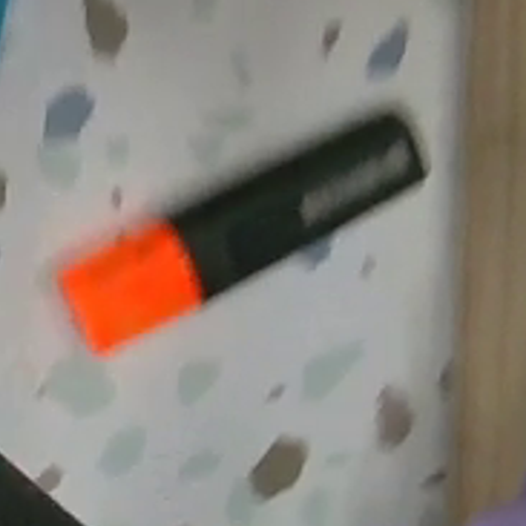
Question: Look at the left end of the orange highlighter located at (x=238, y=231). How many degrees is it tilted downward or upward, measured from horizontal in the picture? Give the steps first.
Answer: Ends: left (x=73, y=320); right (x=415, y=135)
Result: 28 deg down

